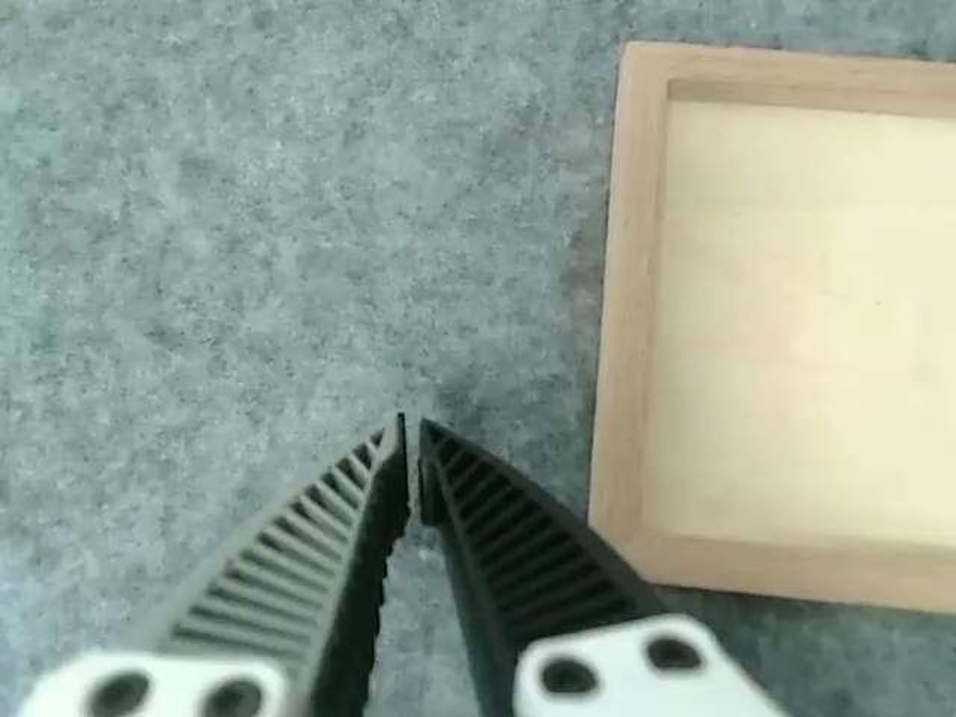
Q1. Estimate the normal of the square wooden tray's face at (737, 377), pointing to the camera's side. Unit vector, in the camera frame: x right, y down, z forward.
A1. [-0.08, -0.18, -0.98]

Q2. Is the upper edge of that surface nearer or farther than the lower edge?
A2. farther

